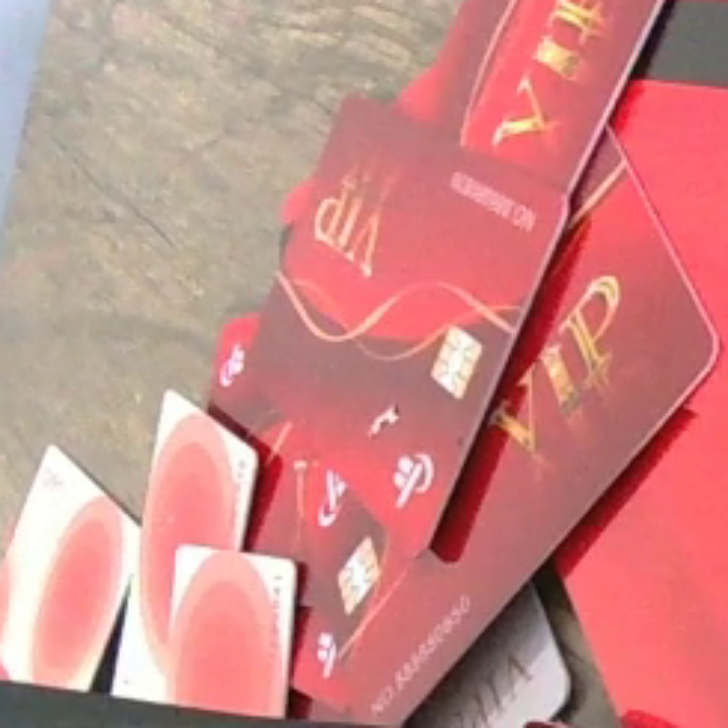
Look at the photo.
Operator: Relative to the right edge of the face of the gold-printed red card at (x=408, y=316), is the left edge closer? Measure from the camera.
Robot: no
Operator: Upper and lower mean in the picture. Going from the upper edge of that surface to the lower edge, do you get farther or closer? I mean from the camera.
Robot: closer
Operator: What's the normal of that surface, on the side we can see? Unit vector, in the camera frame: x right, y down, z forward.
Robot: (-0.87, -0.28, -0.40)
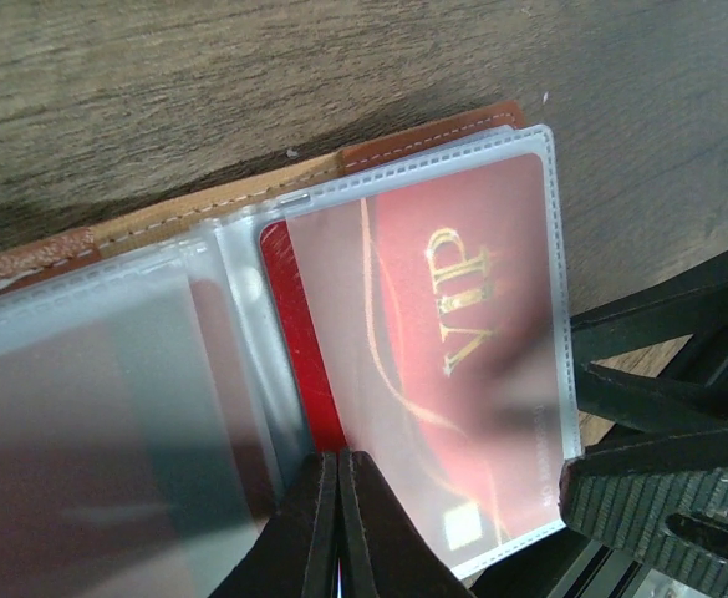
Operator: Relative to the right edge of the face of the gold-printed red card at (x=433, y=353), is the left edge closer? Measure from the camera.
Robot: yes
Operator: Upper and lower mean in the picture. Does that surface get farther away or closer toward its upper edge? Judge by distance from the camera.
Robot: closer
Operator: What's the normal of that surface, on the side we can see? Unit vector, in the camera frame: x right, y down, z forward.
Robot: (0.39, 0.23, -0.89)
